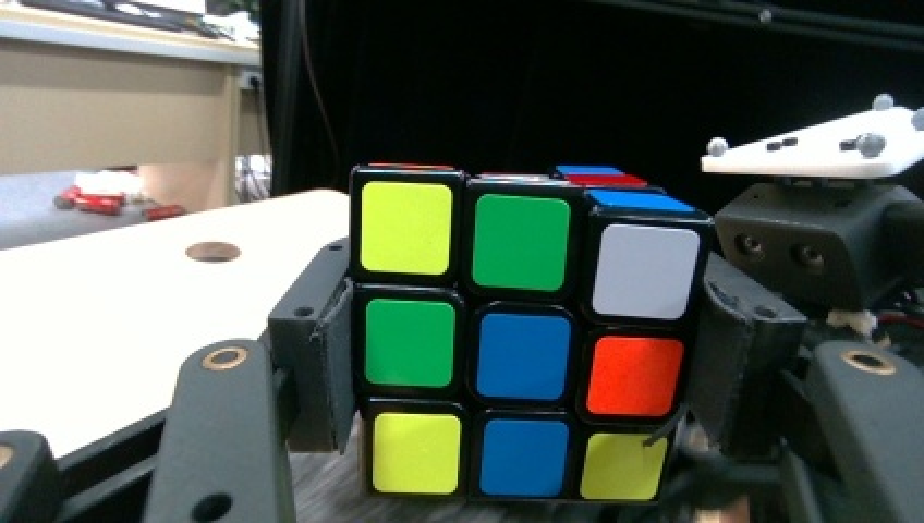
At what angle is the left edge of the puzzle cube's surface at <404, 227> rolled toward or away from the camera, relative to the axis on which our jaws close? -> 2 deg away.
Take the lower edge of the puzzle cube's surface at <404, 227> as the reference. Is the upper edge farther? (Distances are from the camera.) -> No.
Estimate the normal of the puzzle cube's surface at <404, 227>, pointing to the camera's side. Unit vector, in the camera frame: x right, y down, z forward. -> (-0.03, 0.22, -0.97)
